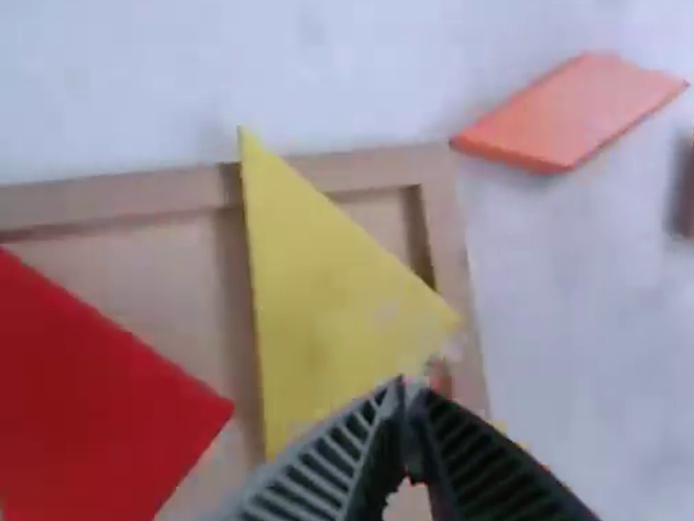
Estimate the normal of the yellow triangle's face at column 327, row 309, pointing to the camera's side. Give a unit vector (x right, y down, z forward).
x=0.11, y=-0.01, z=-0.99
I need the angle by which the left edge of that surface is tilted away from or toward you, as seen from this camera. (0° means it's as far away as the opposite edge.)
Toward by 5 deg.
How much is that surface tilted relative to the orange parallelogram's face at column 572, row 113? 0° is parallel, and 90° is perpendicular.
5 deg.
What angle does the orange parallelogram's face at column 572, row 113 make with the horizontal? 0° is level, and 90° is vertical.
1 deg.
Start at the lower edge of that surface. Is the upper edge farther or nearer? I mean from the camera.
Farther.
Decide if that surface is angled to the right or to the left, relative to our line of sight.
Right.
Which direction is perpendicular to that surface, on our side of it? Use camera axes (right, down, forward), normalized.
x=0.09, y=-0.10, z=-0.99
